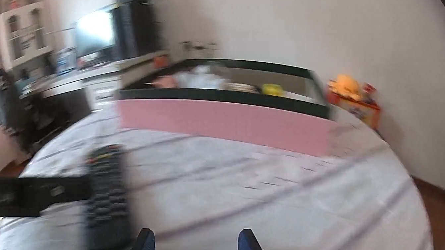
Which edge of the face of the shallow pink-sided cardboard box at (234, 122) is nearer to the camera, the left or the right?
Right.
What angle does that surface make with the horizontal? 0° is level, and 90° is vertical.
89 degrees.
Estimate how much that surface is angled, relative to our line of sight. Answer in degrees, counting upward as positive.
-23
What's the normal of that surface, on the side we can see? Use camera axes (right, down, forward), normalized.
[-0.27, 0.40, -0.88]
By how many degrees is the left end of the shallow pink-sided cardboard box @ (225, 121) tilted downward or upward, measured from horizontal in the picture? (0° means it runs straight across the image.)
Up by 7 degrees.
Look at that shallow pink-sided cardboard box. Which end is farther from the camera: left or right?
Left.
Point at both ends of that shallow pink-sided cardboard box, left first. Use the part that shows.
(116, 113) and (333, 141)
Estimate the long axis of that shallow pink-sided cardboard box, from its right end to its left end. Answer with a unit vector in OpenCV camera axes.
[-0.96, -0.12, 0.24]
